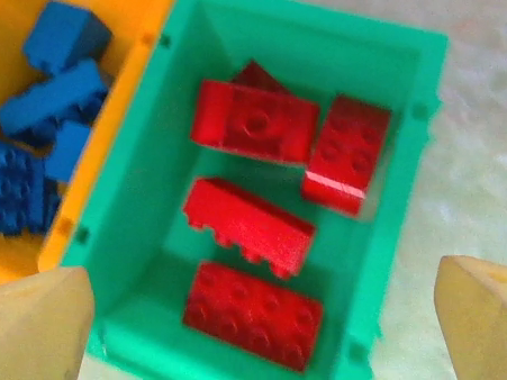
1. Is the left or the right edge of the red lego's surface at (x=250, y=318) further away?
Left
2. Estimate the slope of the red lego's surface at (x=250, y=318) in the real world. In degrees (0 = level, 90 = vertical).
2 deg
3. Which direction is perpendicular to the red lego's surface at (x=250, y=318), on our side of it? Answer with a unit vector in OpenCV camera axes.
(-0.17, -0.09, -0.98)
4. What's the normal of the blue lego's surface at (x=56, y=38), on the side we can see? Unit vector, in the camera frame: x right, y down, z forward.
(-0.17, -0.11, -0.98)
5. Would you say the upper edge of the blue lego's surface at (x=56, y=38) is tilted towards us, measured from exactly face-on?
No
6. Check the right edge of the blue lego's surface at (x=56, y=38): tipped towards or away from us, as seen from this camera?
Towards
